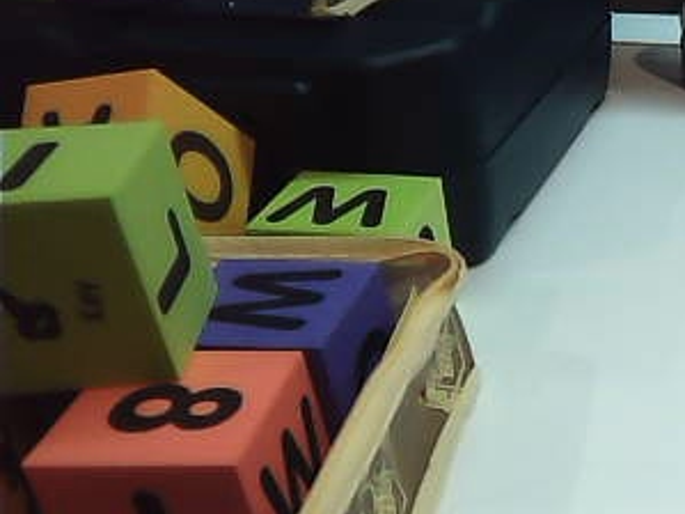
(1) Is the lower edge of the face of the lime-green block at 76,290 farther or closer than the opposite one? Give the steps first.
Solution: Normal (right, down, forward): x=-0.17, y=0.46, z=-0.87
Result: farther
